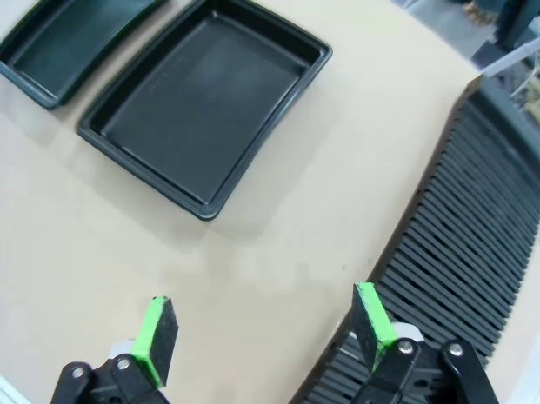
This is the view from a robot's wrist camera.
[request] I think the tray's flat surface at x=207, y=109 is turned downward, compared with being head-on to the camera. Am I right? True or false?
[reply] false
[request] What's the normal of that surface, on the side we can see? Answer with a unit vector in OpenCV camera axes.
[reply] [0.15, -0.17, -0.97]
